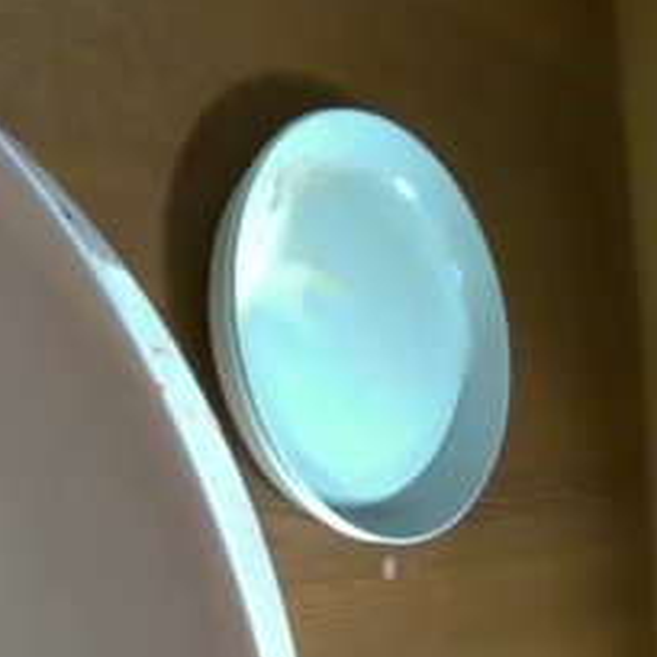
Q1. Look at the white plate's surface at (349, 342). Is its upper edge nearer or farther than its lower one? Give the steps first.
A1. Normal (right, down, forward): x=0.74, y=-0.14, z=-0.66
Result: farther

